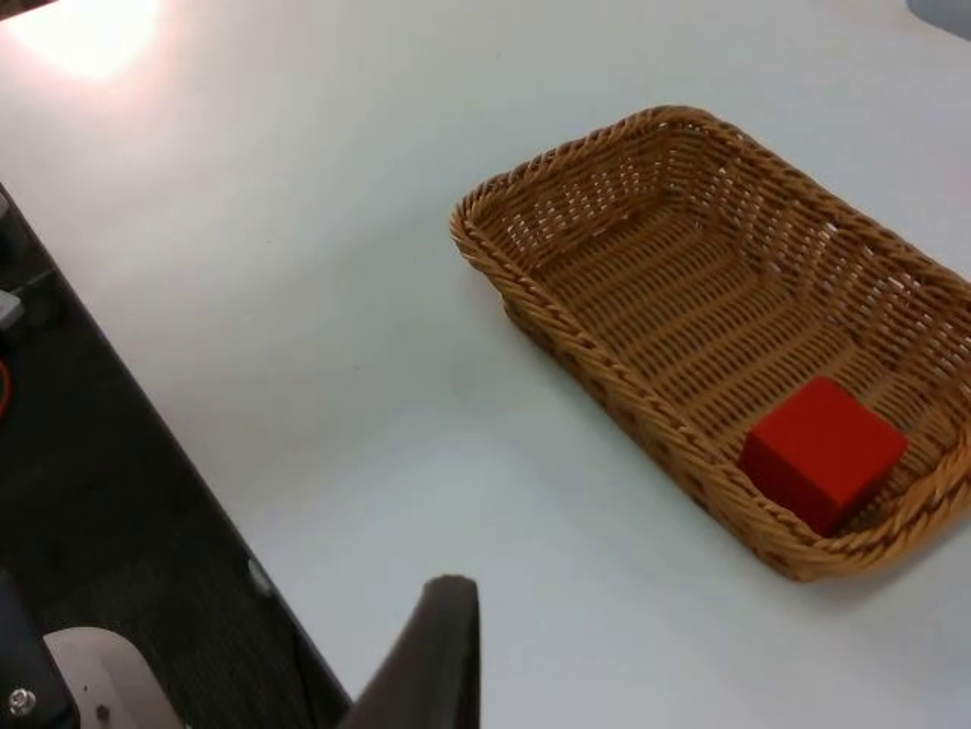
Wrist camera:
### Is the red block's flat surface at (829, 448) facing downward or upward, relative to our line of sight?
upward

